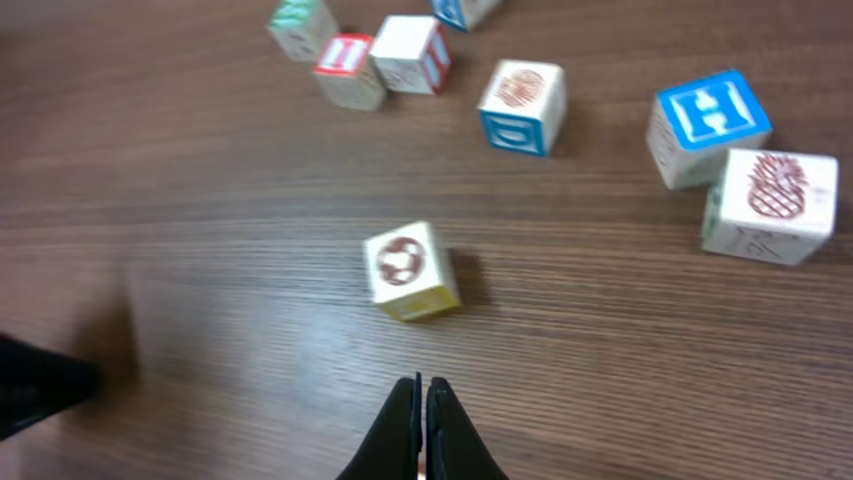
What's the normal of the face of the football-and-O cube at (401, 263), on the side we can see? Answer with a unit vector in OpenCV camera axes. [-0.32, -0.40, -0.86]
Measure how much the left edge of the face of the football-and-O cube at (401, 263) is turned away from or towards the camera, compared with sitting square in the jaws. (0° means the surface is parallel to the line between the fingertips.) 19° away
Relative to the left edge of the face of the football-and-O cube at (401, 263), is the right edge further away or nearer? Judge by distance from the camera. Nearer
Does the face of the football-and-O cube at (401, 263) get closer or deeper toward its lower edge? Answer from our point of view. Closer
